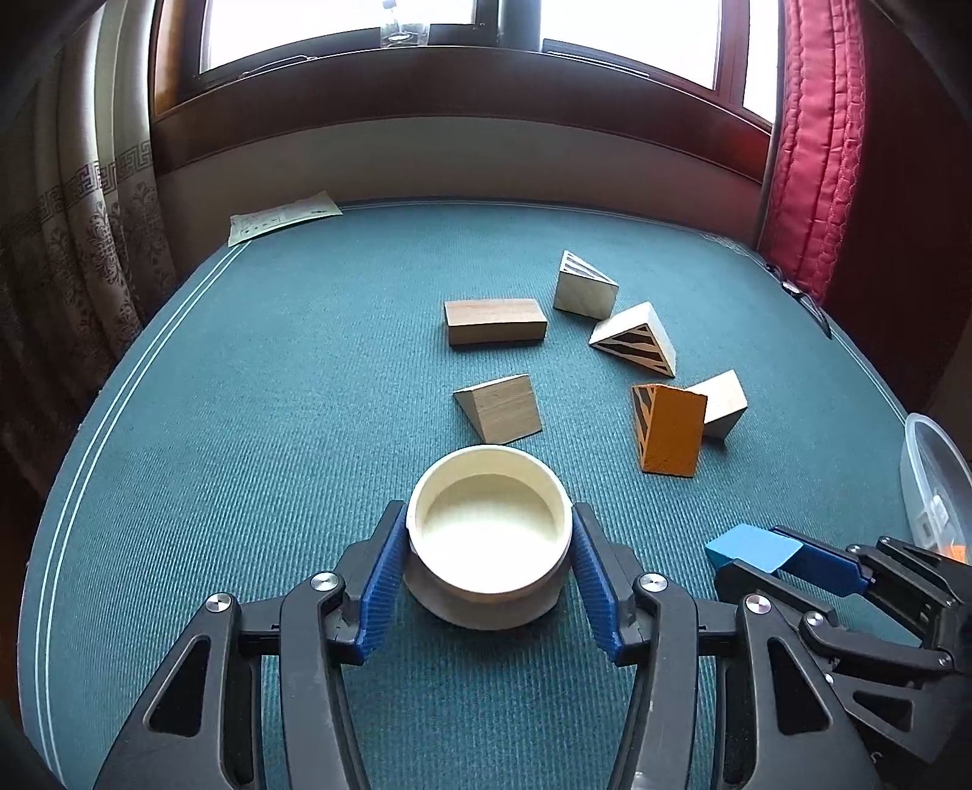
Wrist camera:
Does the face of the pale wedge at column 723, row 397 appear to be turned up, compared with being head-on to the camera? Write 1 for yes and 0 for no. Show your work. Normal (right, down, forward): [-0.62, -0.60, -0.50]
Result: 1
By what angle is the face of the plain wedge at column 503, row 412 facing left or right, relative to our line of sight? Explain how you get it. Normal (right, down, forward): [0.36, -0.06, -0.93]
Result: Right by 24°
